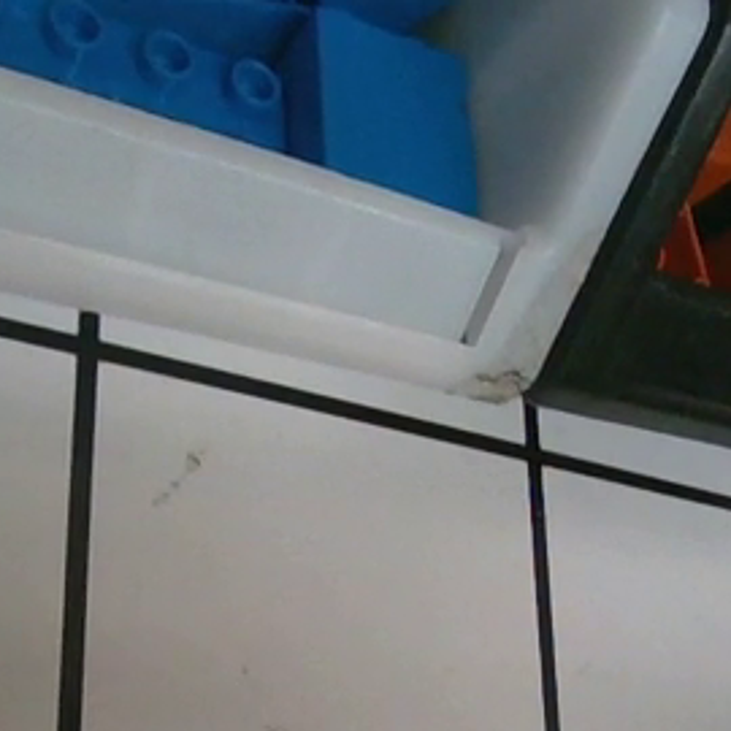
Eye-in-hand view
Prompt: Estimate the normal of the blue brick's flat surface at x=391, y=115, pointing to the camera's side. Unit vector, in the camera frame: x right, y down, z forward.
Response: (0.49, -0.42, -0.76)

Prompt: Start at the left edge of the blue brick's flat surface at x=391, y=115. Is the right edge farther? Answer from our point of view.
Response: Yes

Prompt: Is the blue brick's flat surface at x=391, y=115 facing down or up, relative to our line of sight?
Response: Up

